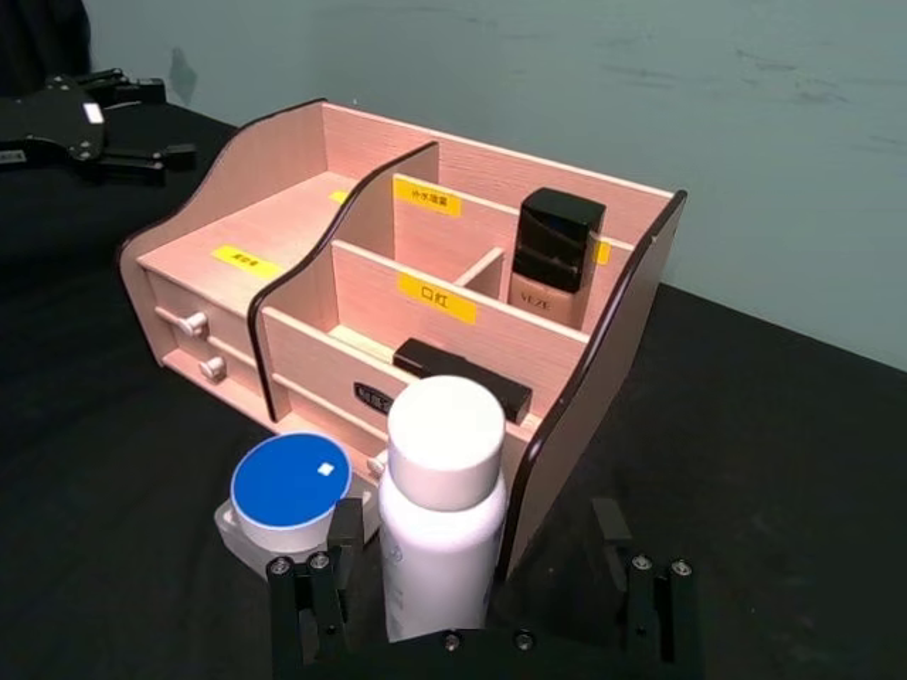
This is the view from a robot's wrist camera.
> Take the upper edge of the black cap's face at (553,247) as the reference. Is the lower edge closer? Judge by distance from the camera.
no
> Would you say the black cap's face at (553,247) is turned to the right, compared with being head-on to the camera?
no
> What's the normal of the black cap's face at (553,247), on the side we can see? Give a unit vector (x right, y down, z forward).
(-0.52, 0.51, -0.68)
